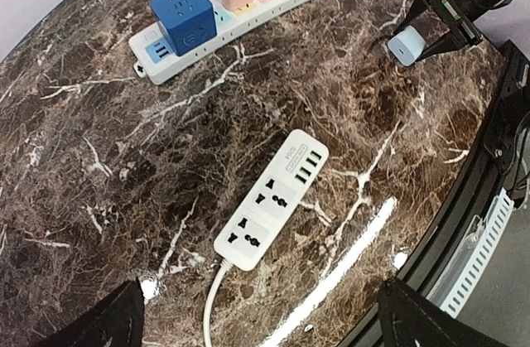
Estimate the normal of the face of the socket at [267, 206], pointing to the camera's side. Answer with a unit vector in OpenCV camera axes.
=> (0.04, -0.19, -0.98)
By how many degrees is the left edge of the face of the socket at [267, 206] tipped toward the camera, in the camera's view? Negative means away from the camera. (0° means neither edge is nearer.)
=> 3
